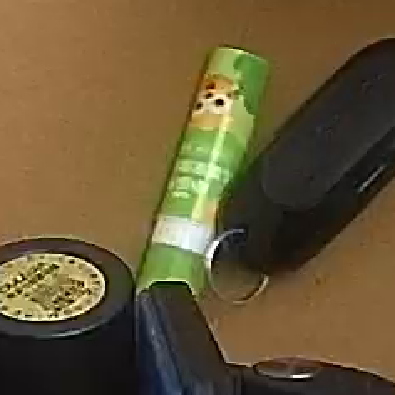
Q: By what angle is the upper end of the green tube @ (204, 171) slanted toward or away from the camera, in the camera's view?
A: away from the camera by 12 degrees
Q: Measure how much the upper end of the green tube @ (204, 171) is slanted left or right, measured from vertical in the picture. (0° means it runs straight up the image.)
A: right by 19 degrees
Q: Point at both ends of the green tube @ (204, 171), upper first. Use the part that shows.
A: (244, 49) and (162, 292)
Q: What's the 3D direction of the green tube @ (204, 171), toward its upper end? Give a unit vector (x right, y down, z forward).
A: x=0.31, y=-0.93, z=0.18
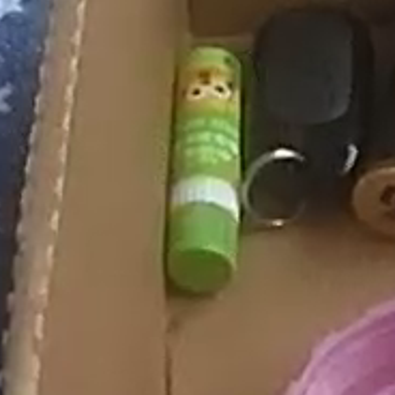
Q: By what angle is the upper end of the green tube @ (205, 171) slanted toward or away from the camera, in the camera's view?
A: away from the camera by 44 degrees
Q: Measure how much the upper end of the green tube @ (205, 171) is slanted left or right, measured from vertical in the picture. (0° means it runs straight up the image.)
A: right by 3 degrees
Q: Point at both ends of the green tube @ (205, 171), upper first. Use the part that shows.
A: (212, 46) and (200, 295)
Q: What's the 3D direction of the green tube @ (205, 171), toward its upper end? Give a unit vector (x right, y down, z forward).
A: x=0.04, y=-0.73, z=0.68
